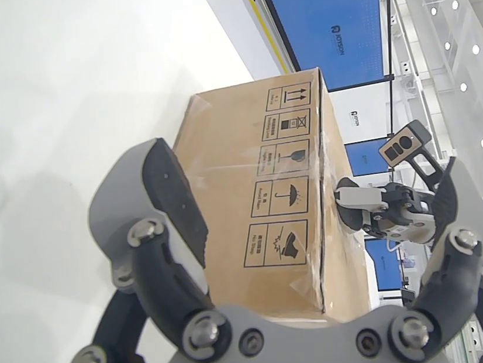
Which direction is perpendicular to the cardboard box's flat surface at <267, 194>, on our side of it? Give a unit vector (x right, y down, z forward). [-0.42, -0.47, -0.78]
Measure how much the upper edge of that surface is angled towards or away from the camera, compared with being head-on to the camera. away by 27 degrees
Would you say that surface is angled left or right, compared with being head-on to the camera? left
